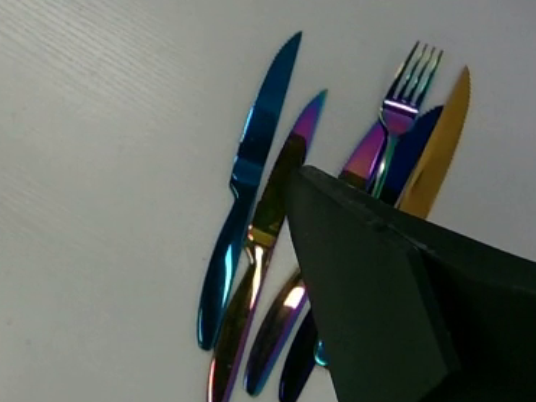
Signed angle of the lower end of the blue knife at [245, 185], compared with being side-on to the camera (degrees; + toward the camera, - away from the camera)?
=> 8
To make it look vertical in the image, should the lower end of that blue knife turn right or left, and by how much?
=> Turn it right by 16°
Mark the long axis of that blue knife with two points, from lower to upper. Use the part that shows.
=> [199, 347] and [289, 29]
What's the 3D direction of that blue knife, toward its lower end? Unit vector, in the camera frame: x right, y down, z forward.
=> x=-0.27, y=0.95, z=-0.12
